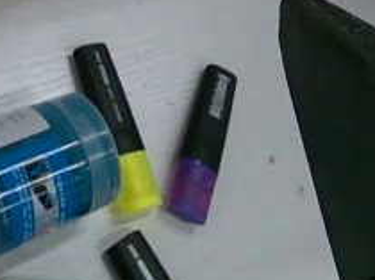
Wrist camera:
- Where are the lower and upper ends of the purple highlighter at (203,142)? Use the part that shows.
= (184,220) and (222,67)
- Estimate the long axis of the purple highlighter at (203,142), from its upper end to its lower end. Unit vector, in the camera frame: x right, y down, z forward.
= (-0.25, 0.86, -0.44)
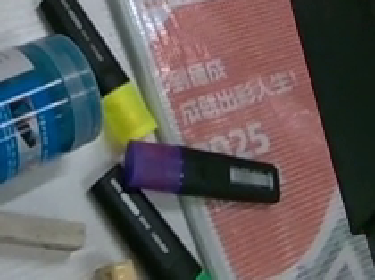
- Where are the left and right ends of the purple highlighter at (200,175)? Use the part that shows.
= (124,163) and (280,186)
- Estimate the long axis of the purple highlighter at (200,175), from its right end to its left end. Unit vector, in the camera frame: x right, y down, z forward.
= (-0.86, -0.12, -0.50)
